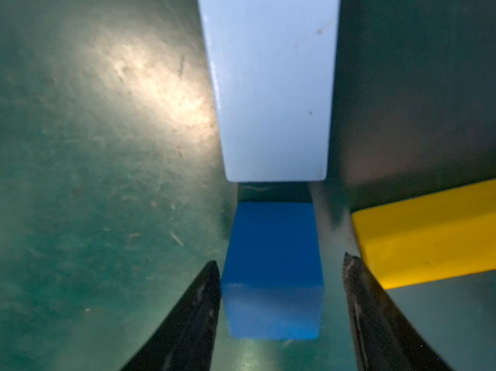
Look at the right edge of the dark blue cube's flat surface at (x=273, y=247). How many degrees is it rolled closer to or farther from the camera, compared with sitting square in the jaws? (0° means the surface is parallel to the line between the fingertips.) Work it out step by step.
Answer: Normal (right, down, forward): (-0.08, -0.68, -0.73)
Line between the fingertips: (0.99, 0.02, -0.12)
Result: 0°
